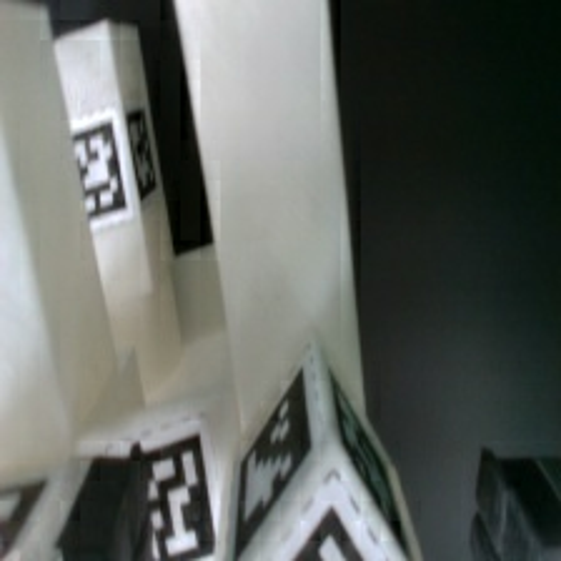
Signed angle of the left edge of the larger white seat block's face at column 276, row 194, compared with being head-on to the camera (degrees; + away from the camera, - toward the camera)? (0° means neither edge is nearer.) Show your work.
Normal (right, down, forward): (0.01, 0.25, -0.97)
Result: 0
